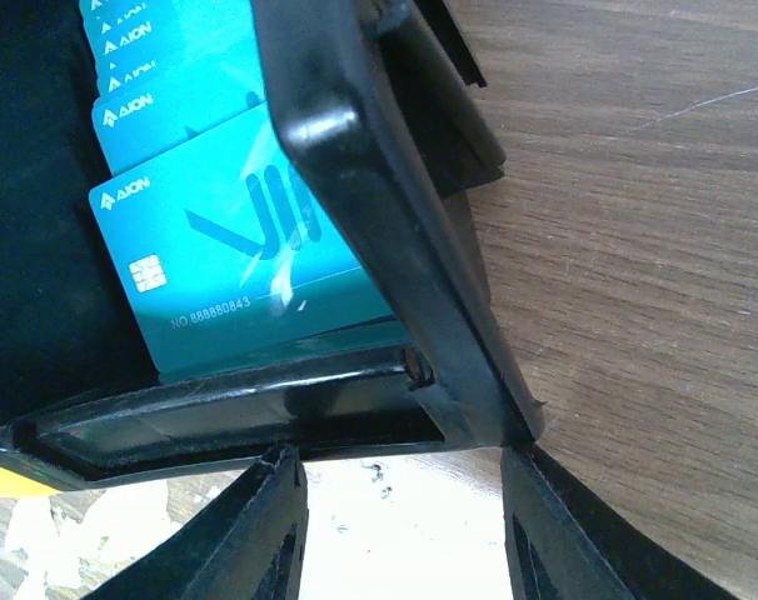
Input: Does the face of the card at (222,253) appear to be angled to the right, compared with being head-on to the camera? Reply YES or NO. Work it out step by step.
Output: Normal (right, down, forward): [-0.30, 0.10, -0.95]
Result: NO
